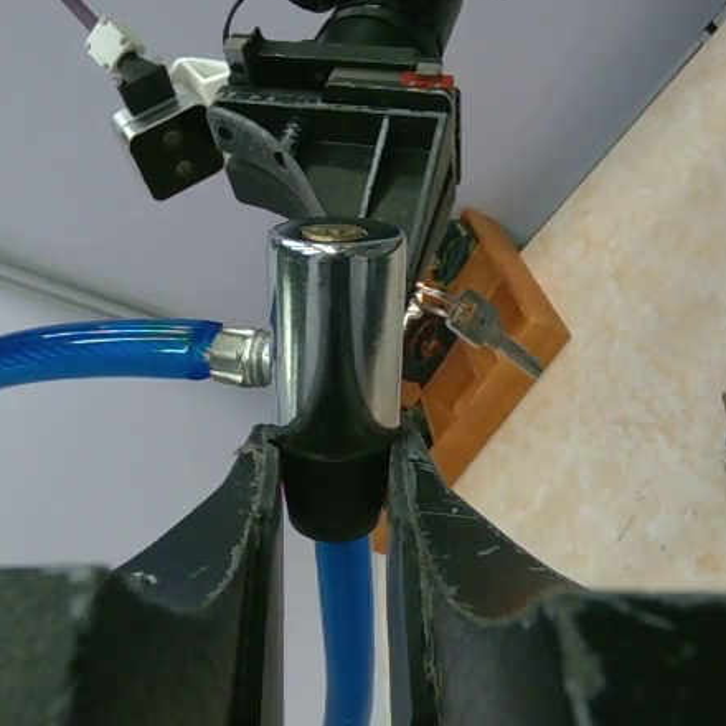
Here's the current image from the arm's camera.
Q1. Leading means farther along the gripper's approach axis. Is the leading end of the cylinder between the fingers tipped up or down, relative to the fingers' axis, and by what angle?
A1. up by 64 deg

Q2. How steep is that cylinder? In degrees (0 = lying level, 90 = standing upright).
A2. 25 deg

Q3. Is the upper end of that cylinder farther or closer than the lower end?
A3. closer

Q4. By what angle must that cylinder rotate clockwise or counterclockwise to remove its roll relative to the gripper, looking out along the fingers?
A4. turn it counterclockwise by 1 deg

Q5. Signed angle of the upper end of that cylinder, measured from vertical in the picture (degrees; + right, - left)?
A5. 1

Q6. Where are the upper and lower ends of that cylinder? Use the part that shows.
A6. 340,218 and 332,542

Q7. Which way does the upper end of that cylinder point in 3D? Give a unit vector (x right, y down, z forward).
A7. (0.04, -0.91, -0.41)

